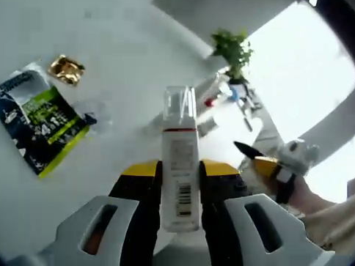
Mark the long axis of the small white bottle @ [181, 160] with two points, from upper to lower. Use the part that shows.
[178, 86] and [183, 231]
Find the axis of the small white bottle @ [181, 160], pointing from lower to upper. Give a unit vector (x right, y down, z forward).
x=-0.04, y=-0.97, z=0.22
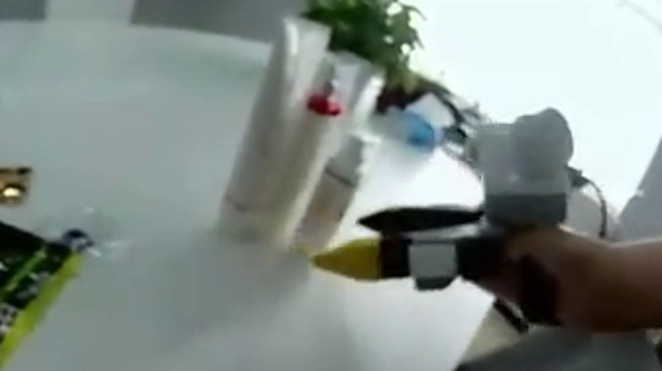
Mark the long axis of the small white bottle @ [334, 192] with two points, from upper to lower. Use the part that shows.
[364, 133] and [302, 250]
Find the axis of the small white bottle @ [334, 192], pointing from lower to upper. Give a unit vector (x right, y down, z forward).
x=0.45, y=-0.83, z=-0.32
